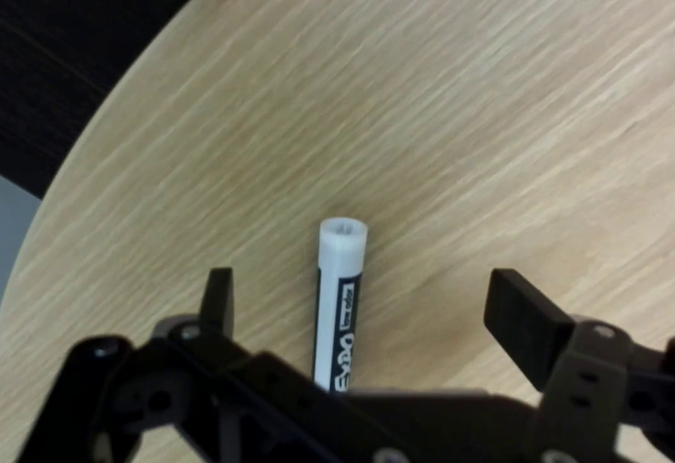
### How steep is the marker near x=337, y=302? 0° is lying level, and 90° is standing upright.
3 deg.

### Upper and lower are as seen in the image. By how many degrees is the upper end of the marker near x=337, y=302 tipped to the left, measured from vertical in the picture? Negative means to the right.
-5

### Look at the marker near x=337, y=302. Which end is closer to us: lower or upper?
Upper.

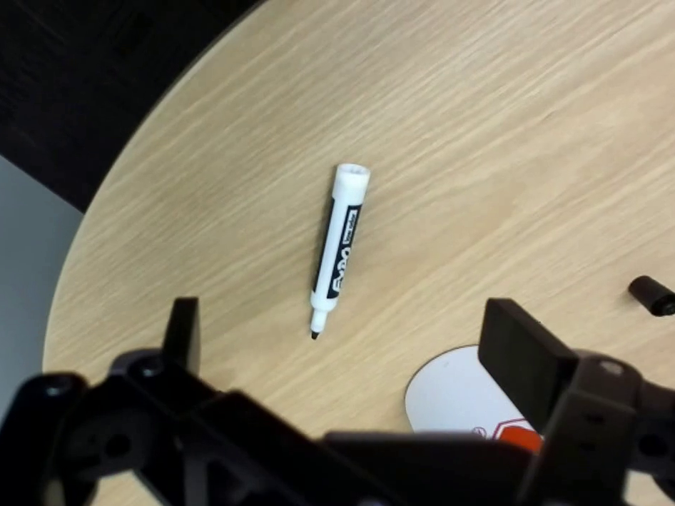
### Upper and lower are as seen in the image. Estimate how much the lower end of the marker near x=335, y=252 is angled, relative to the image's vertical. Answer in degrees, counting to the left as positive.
13

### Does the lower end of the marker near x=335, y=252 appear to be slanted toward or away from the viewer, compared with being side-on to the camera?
Away.

